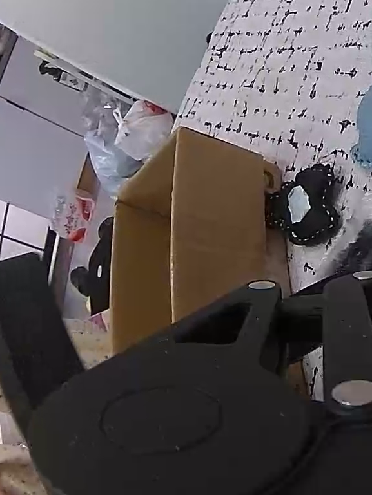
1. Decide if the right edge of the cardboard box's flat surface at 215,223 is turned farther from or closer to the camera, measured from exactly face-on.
Farther.
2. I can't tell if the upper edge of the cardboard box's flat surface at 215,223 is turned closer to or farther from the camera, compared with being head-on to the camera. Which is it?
Farther.
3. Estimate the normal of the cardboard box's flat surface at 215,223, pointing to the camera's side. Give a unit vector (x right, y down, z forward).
[0.37, -0.31, -0.88]
